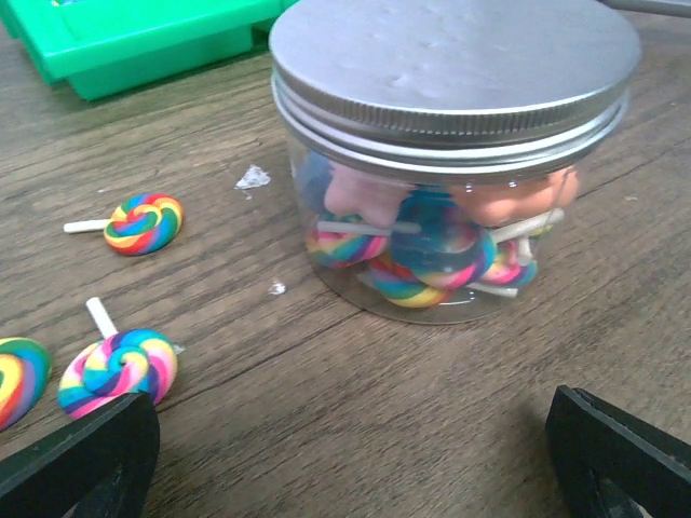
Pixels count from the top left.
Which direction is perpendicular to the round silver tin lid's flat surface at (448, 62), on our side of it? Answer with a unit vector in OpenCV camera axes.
(-0.05, -0.67, -0.74)
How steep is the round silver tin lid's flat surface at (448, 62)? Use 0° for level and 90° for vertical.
2°
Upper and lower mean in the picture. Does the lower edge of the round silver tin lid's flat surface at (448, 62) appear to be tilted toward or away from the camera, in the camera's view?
toward
